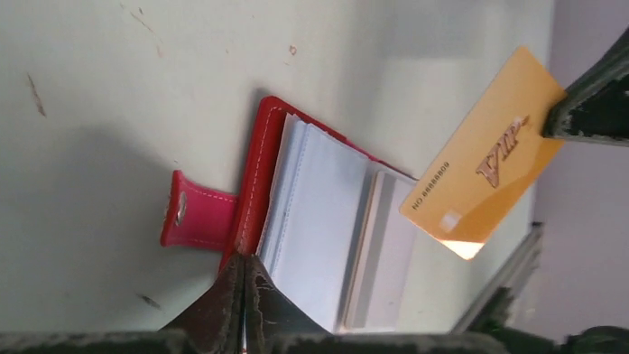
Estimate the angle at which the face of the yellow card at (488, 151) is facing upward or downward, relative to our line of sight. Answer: Downward by 13 degrees
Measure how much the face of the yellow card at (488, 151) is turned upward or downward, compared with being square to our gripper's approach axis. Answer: Upward by 32 degrees
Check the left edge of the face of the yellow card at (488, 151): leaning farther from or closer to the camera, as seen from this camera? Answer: Closer to the camera
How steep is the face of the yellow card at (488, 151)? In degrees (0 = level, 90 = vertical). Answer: 34 degrees
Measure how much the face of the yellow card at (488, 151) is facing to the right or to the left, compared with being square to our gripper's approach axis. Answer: To the right by 12 degrees
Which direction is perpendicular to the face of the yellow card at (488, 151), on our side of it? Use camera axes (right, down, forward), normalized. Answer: x=0.34, y=0.21, z=-0.92
